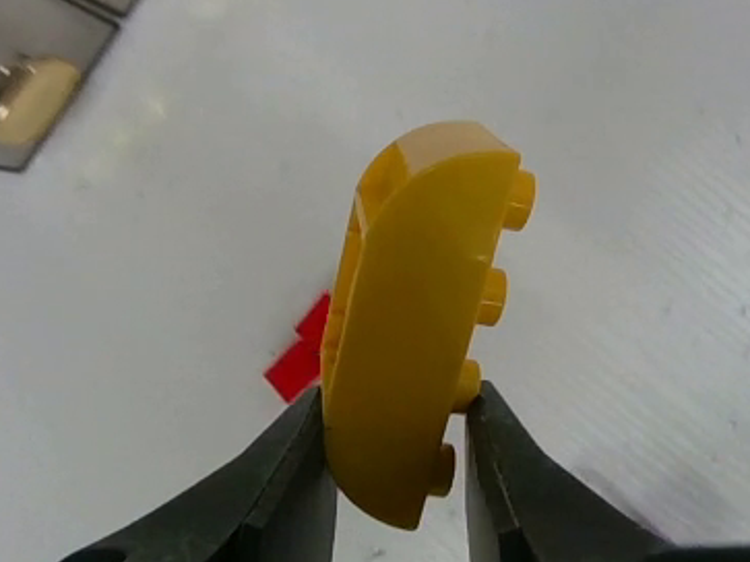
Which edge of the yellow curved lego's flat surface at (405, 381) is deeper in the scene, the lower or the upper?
lower
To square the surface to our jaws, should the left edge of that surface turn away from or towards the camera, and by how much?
turn it 1 degree towards the camera
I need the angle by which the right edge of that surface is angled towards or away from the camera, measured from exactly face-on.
3 degrees towards
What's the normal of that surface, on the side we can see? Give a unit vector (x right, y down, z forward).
(-0.08, 0.35, -0.93)
